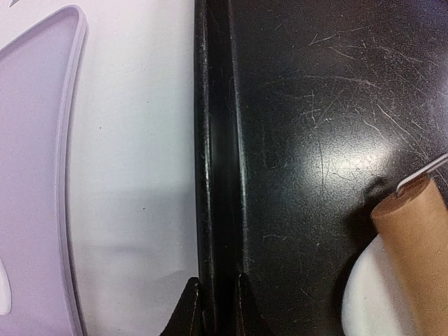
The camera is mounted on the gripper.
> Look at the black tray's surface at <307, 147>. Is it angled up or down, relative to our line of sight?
up
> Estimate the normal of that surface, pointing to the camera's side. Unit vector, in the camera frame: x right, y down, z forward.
[-0.15, -0.11, -0.98]
